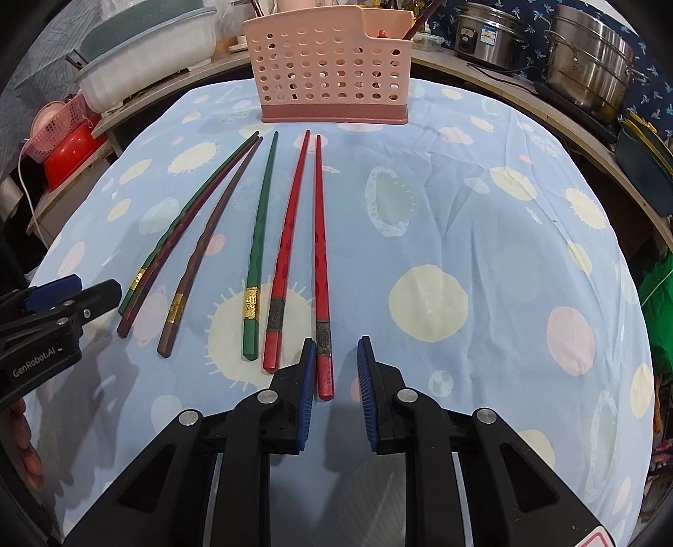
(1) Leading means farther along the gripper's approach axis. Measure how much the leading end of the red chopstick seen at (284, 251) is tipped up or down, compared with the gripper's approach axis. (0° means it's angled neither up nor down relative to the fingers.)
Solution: 43 degrees up
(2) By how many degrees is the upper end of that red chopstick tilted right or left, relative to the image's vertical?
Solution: 9 degrees right
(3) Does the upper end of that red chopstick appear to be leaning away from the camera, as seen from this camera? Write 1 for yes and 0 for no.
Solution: 1
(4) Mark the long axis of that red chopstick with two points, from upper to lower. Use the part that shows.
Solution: (308, 130) and (269, 373)
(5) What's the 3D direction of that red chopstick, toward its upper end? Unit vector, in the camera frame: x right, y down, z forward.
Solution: (0.01, -0.83, 0.56)
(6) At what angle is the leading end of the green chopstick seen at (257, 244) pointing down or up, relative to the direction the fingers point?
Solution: 43 degrees up
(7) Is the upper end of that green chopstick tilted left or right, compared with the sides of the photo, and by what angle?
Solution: 7 degrees right
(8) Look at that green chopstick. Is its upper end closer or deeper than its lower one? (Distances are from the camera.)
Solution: deeper
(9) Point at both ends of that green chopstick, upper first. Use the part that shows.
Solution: (276, 131) and (250, 360)
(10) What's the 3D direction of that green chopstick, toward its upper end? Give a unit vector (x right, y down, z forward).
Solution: (-0.10, -0.82, 0.56)
